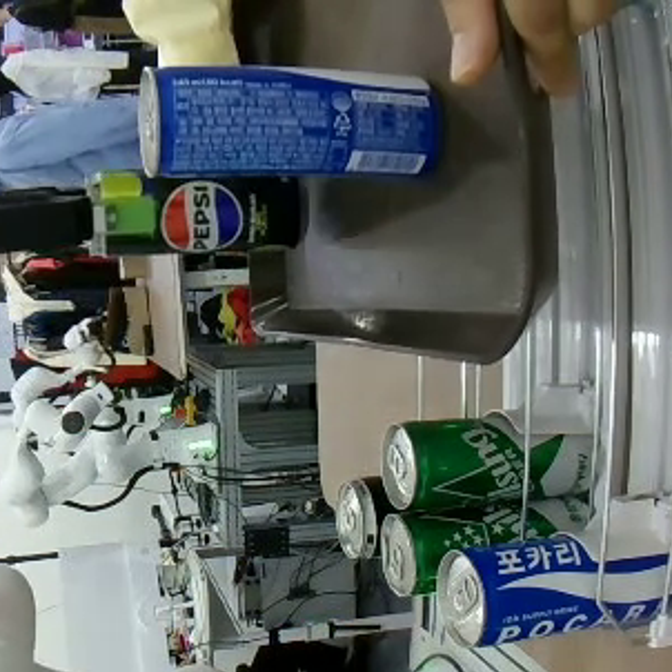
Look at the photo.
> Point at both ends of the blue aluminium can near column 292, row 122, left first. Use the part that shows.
column 140, row 119 and column 444, row 135
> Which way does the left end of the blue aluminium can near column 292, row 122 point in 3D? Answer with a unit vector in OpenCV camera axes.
(-0.93, 0.02, -0.36)
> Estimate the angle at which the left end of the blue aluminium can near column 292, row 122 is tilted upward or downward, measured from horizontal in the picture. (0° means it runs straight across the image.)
upward by 3 degrees
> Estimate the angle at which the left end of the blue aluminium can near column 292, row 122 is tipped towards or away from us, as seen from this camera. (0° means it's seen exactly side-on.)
towards us by 19 degrees
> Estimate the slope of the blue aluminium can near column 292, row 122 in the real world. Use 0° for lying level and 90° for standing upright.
88 degrees
